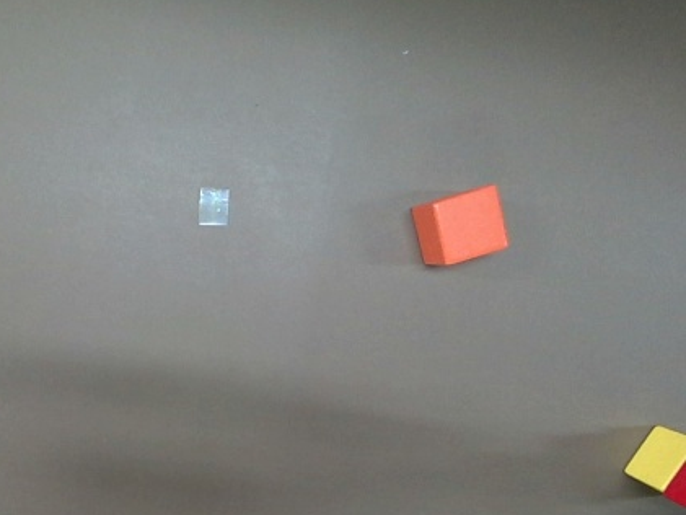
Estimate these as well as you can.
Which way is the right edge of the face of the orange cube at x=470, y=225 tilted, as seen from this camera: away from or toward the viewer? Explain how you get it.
Normal (right, down, forward): x=0.25, y=0.01, z=-0.97
Result: Away from the viewer
